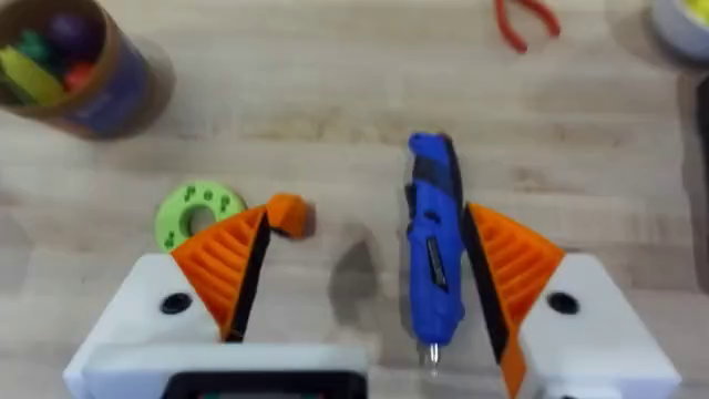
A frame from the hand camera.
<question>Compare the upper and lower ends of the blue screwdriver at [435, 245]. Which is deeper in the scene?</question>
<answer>The upper end.</answer>
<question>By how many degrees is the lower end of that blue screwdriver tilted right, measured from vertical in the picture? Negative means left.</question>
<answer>0</answer>
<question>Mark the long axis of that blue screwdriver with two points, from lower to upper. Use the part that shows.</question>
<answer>[434, 366] and [436, 132]</answer>
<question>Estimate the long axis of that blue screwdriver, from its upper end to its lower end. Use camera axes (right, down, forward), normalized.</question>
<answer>(-0.07, 0.96, -0.29)</answer>
